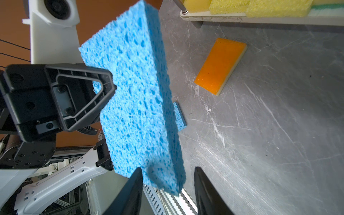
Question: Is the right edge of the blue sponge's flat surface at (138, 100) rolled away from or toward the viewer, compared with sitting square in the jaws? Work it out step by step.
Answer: Normal (right, down, forward): [-0.46, 0.29, -0.84]
Line between the fingertips: [1.00, 0.00, 0.04]
Result: toward

